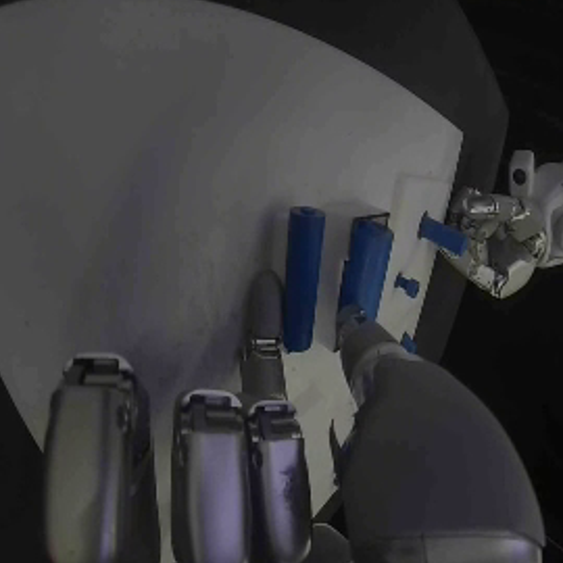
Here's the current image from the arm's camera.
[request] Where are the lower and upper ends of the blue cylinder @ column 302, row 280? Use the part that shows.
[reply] column 296, row 352 and column 308, row 207
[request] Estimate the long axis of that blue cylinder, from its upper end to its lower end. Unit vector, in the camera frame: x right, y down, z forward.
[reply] (-0.06, 0.95, 0.31)
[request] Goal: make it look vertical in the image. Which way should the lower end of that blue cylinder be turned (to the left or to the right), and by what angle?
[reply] Turn it right by 5°
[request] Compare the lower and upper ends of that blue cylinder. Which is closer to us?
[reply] Upper
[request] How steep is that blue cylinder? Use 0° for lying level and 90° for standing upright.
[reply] 3°
